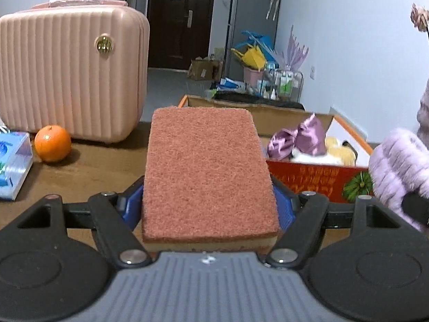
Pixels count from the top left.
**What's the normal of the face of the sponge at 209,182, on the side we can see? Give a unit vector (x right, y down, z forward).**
(0.05, -0.64, -0.77)

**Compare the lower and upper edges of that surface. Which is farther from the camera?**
upper

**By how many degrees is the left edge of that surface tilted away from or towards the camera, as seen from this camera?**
towards by 3 deg

